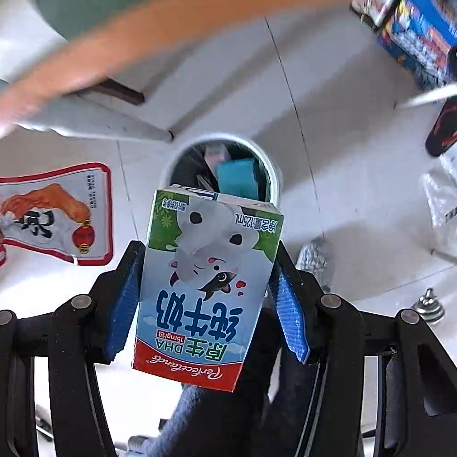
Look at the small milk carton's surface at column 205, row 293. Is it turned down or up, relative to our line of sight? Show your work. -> Normal (right, down, forward): (-0.01, 0.10, -0.99)
Result: down
